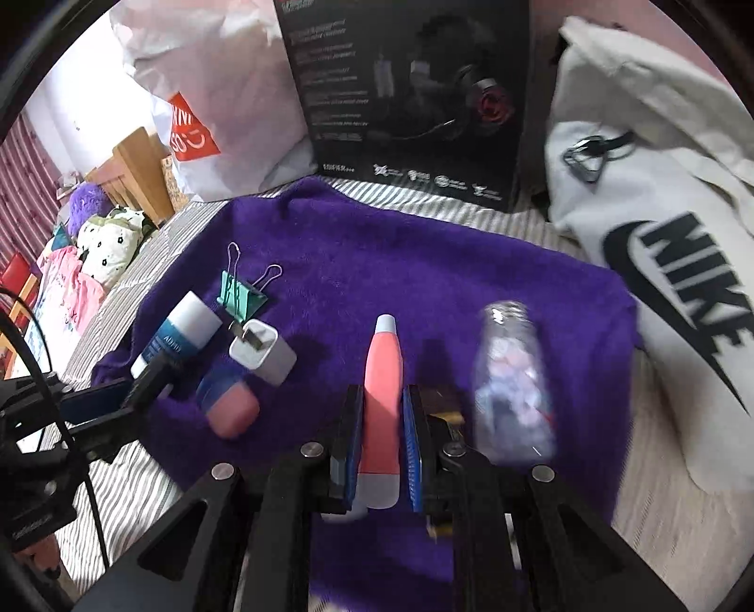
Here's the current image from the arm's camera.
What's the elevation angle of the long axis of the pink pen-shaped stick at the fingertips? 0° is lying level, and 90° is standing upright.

1 deg

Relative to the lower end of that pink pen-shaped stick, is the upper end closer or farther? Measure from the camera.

Farther

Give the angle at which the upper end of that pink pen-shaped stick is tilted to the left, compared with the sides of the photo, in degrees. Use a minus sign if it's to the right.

-2

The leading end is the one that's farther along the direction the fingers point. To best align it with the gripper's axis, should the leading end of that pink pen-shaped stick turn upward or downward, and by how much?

Turn it down by 42 deg

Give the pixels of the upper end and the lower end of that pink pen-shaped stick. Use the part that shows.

(384,314) and (379,509)

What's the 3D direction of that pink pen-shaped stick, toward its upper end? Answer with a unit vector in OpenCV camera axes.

x=0.04, y=-0.81, z=0.59

